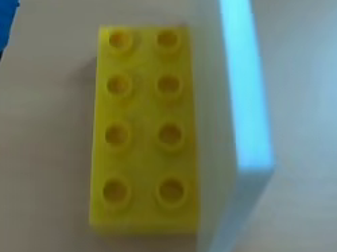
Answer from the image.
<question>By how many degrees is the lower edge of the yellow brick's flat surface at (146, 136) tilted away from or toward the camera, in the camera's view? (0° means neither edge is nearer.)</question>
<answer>toward the camera by 16°</answer>
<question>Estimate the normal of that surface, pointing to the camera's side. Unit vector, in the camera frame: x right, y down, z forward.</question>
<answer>[0.02, -0.30, -0.95]</answer>
